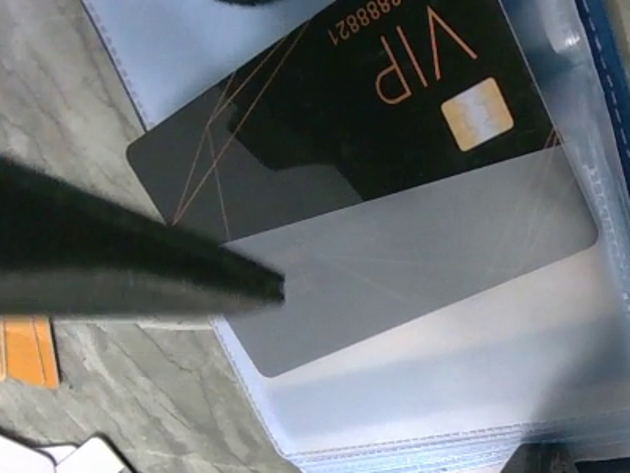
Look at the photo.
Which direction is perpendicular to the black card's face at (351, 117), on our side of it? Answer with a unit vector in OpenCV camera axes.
x=-0.53, y=0.25, z=-0.81
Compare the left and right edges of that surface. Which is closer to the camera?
The right edge
